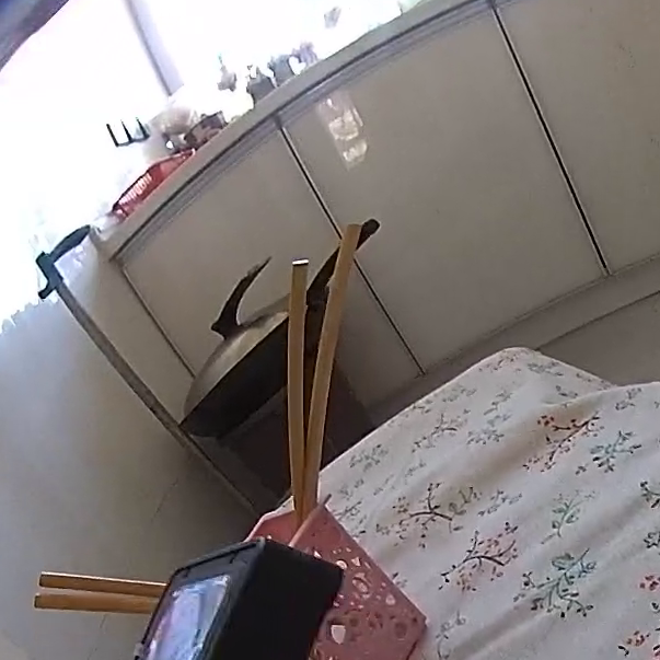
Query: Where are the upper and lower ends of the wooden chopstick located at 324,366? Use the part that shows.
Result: 354,223 and 309,512
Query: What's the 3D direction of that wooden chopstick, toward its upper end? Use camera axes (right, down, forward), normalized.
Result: x=0.10, y=-0.99, z=0.06
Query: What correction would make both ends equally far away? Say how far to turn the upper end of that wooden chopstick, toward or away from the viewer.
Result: turn it toward the viewer by 1°
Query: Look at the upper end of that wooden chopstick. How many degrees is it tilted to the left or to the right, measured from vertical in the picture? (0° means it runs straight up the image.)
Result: to the right by 9°
